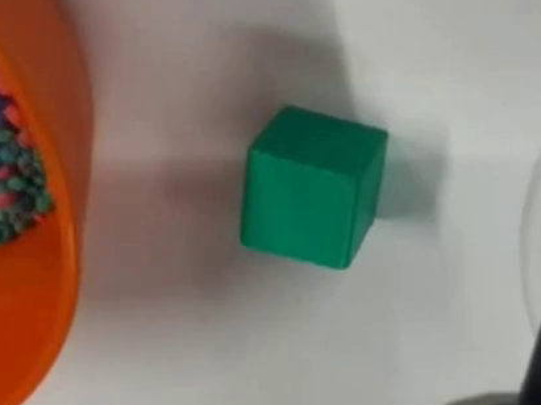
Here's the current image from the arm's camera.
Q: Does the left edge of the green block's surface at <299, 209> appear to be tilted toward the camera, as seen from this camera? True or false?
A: false
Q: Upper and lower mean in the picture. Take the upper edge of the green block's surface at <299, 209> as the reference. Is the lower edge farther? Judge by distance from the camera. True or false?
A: true
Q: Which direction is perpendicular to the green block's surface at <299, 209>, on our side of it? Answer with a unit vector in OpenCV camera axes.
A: x=-0.33, y=0.48, z=-0.81
